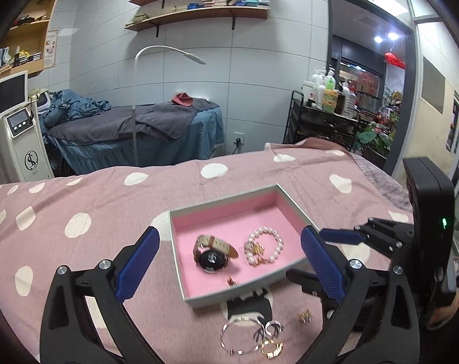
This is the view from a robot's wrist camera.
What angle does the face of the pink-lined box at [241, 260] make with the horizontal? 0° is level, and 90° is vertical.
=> 6°
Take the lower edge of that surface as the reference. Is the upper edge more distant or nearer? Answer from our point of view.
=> more distant
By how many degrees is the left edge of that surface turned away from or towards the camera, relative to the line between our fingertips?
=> 2° away from the camera
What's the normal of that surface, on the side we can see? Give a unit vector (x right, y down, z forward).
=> (-0.02, -0.81, -0.59)
